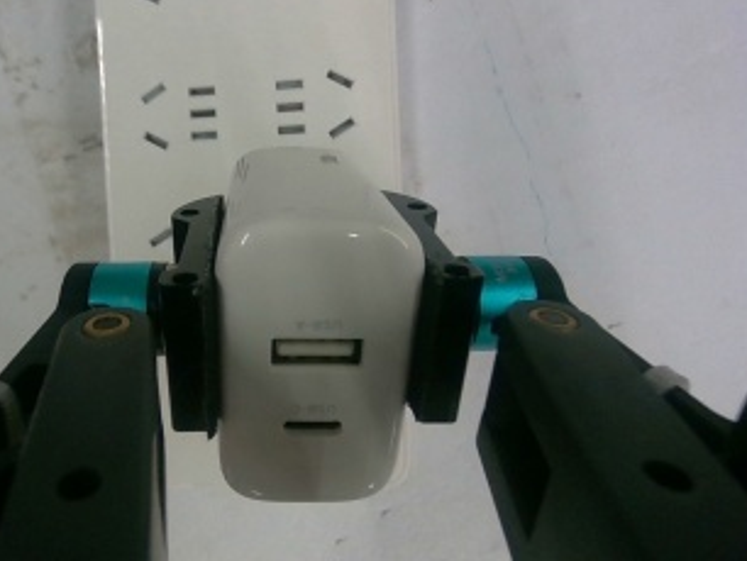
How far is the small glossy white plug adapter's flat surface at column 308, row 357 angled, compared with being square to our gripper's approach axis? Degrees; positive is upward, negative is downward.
-1
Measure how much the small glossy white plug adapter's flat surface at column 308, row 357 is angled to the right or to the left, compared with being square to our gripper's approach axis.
1 degree to the left
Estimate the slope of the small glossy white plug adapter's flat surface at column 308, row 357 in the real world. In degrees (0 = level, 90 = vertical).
16 degrees
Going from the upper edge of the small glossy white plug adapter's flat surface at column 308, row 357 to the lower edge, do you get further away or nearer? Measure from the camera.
Further away
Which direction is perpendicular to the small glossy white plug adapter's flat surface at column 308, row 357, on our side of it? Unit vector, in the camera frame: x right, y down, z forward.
x=0.20, y=0.35, z=-0.92
